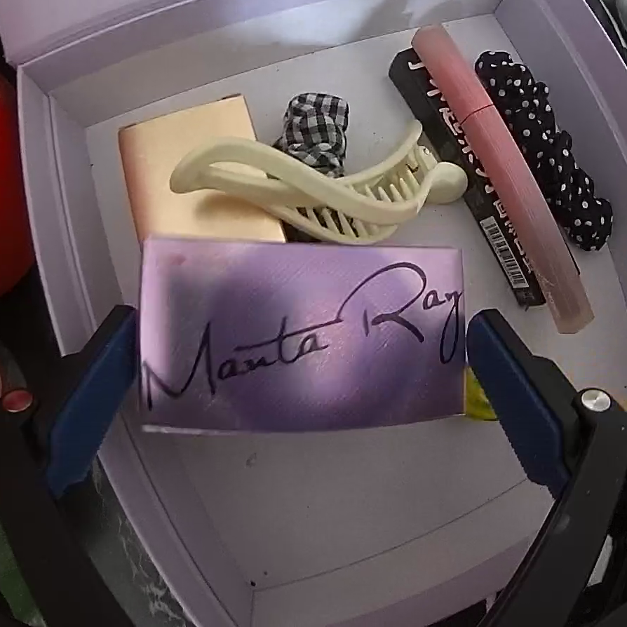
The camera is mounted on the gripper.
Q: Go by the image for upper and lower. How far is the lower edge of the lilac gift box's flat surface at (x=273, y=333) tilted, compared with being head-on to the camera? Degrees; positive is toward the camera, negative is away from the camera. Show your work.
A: Normal (right, down, forward): x=0.10, y=0.05, z=-0.99
Result: -6
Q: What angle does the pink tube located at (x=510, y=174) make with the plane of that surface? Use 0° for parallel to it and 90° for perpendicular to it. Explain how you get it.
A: Ends: upper (x=423, y=27); lower (x=579, y=330)
Axis, lower to upper (right, down, forward): x=-0.43, y=-0.90, z=-0.09
Other normal: x=0.10, y=0.05, z=-0.99
Result: 0 degrees.
